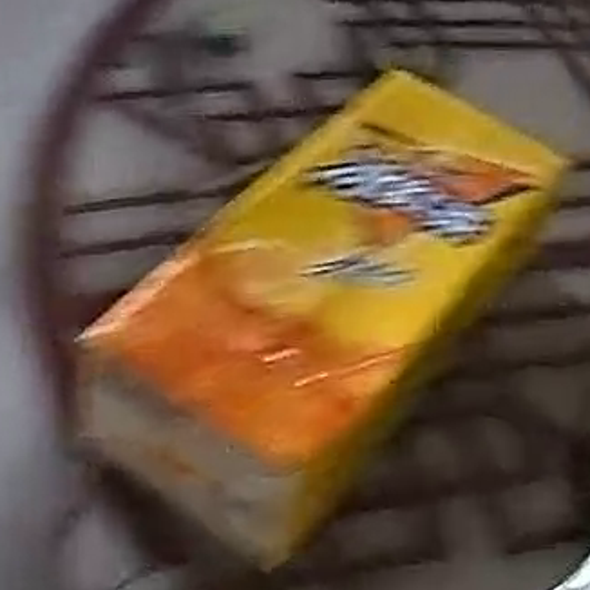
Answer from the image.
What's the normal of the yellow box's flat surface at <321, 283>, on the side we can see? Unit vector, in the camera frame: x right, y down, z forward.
x=0.14, y=-0.67, z=-0.73
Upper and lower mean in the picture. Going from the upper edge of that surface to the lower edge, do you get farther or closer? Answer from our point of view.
Closer.
